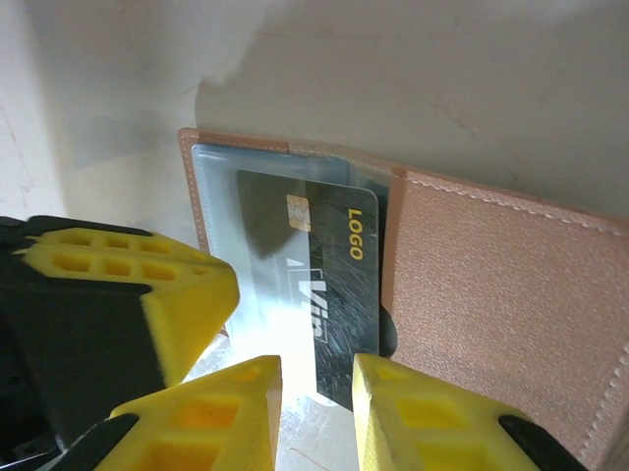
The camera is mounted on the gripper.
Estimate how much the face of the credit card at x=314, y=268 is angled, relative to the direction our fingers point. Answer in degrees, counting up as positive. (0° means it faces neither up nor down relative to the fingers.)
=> -1
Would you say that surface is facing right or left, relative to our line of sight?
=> Left.
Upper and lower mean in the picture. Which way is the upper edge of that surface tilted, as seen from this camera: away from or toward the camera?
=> Toward.
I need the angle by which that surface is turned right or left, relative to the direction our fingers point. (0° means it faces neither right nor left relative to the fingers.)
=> 37° left.
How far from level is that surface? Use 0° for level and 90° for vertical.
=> 1°.
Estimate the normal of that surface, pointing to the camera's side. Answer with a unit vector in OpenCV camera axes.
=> [-0.61, 0.37, -0.70]
